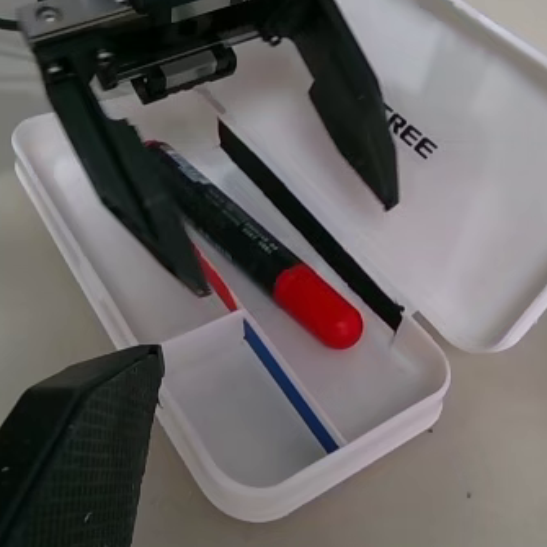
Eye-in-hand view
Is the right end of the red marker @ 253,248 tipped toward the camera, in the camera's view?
yes
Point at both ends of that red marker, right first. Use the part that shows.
355,343 and 144,147
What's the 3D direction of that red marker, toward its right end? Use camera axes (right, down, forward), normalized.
[0.64, 0.60, -0.48]
